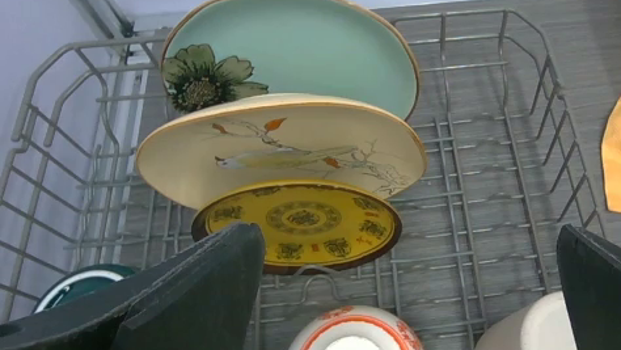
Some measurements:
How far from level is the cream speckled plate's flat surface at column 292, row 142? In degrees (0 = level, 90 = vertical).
85°
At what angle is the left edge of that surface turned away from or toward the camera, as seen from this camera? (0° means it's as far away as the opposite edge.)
3° toward
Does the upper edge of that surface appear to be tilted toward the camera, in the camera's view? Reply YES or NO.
YES
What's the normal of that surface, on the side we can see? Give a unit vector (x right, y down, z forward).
(0.04, 0.92, -0.39)
